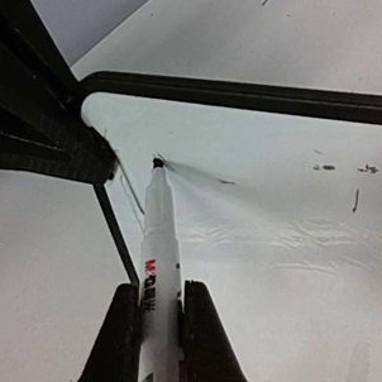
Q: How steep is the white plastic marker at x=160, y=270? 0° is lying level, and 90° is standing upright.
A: 20°.
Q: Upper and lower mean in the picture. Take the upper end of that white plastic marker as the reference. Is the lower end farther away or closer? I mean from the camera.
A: Closer.
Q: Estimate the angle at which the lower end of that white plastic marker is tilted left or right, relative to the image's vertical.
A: 1° right.
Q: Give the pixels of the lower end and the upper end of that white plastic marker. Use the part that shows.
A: x=163, y=381 and x=158, y=158
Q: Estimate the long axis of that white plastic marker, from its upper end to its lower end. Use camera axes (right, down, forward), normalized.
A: [0.07, 0.61, -0.79]
